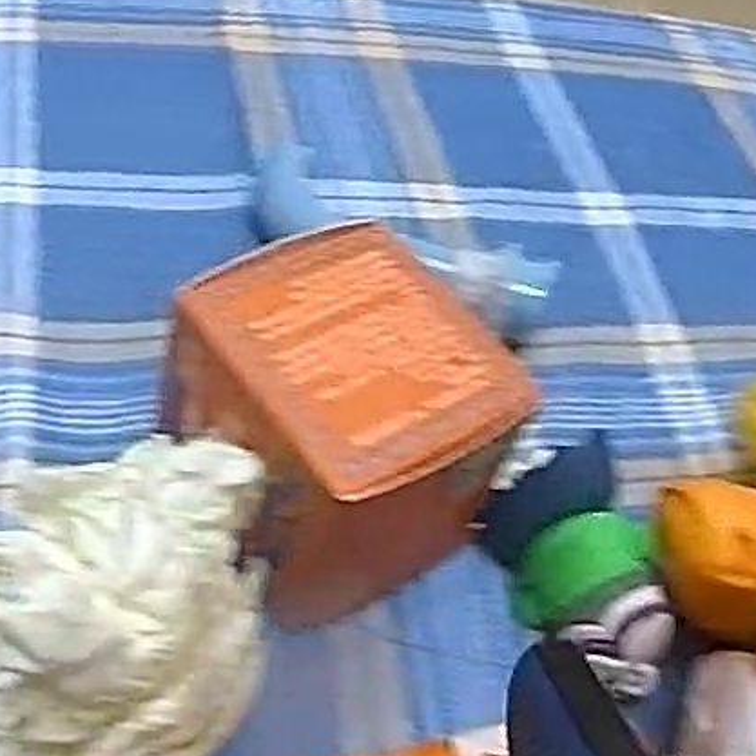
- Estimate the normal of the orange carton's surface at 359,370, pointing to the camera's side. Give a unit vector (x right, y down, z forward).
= (0.24, -0.61, -0.75)
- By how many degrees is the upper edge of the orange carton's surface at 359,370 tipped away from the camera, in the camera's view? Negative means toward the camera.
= 39
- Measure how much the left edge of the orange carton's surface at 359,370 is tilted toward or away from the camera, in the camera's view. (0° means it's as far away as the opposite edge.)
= 17 degrees toward the camera.
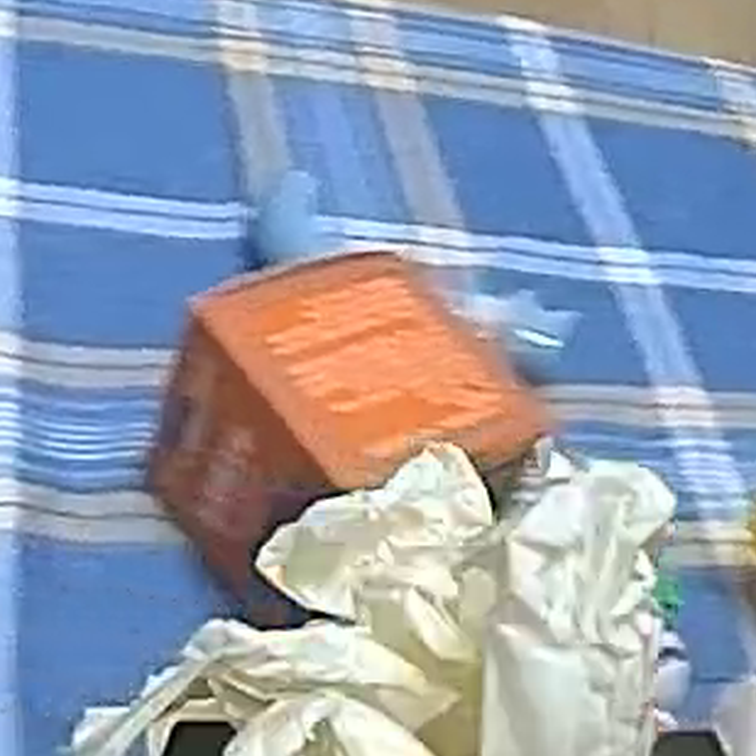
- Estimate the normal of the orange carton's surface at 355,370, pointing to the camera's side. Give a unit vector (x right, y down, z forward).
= (0.29, -0.68, -0.67)
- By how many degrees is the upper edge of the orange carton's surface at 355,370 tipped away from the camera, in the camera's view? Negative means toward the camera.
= 45
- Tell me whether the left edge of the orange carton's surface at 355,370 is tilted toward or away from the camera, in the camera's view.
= Toward the camera.
